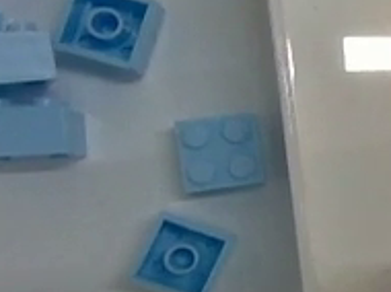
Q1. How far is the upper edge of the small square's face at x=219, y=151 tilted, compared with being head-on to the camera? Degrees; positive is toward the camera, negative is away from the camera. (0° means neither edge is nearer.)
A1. -2

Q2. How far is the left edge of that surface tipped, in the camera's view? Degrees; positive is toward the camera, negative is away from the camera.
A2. -4

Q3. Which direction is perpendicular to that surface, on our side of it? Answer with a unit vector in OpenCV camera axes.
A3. [-0.10, -0.04, -0.99]

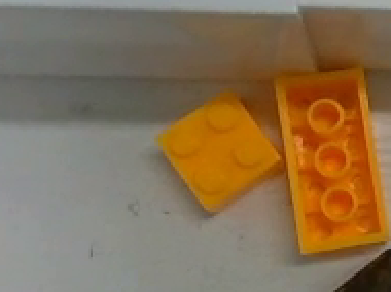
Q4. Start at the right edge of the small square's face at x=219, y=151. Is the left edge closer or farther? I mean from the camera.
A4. farther

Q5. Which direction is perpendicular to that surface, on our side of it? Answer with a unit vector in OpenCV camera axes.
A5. [-0.21, -0.12, -0.97]

